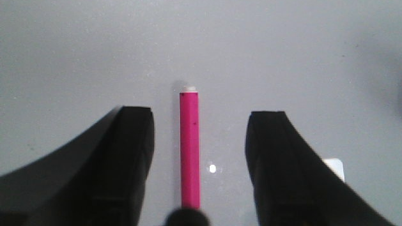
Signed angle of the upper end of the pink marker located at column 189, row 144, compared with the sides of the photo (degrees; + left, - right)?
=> 1
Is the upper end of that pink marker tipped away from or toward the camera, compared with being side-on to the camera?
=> Toward the camera.
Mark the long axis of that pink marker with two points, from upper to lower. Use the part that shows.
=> column 188, row 87 and column 190, row 208
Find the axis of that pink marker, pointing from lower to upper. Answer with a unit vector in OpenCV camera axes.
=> (-0.02, -0.99, -0.12)
